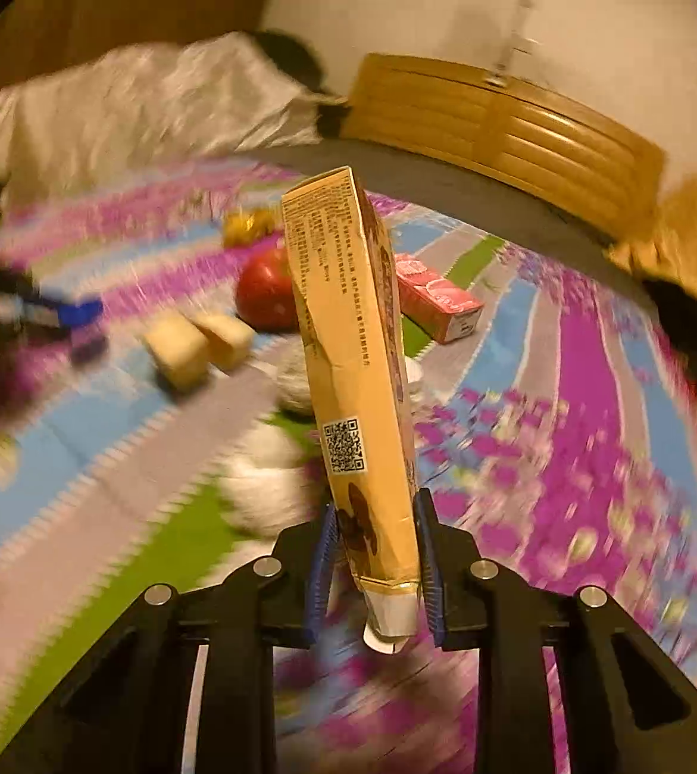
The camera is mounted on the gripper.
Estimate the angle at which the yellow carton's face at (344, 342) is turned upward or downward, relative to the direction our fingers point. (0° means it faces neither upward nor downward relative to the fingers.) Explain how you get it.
Normal (right, down, forward): x=-0.37, y=0.07, z=-0.93
Fingers: x=0.07, y=-0.21, z=0.98
Result: upward by 8°

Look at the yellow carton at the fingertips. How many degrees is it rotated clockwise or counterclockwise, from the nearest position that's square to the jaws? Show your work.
Ends: upper (320, 170); lower (401, 643)
Axis, lower to upper (right, down, forward): x=-0.17, y=-0.99, z=0.00
Fingers: x=0.07, y=-0.21, z=0.98
Result: counterclockwise by 10°

